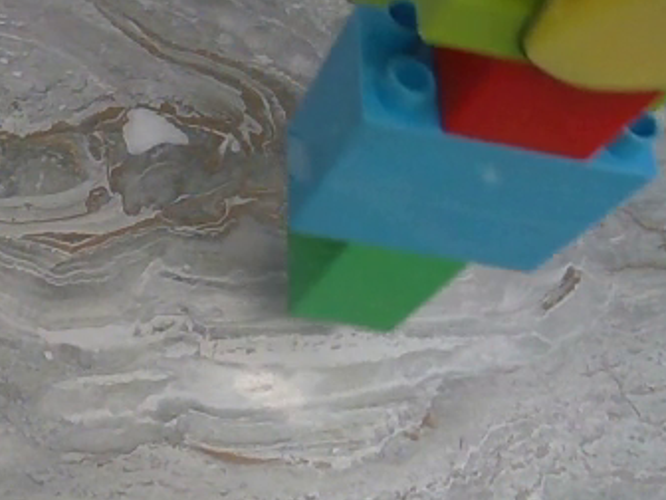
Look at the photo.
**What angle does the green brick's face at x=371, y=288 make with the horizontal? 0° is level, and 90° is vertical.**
85 degrees

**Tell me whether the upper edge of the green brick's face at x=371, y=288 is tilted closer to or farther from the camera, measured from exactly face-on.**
closer

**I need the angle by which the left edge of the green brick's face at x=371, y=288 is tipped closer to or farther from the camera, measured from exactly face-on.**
farther by 4 degrees

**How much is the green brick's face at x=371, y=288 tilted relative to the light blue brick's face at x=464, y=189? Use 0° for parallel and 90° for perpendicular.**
5 degrees

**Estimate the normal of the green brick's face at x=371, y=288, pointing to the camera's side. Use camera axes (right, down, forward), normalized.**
x=-0.04, y=0.86, z=-0.51

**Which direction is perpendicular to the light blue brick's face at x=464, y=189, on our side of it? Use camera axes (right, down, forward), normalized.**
x=-0.03, y=0.82, z=-0.58

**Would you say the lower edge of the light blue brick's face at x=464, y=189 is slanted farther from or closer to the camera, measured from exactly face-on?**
farther

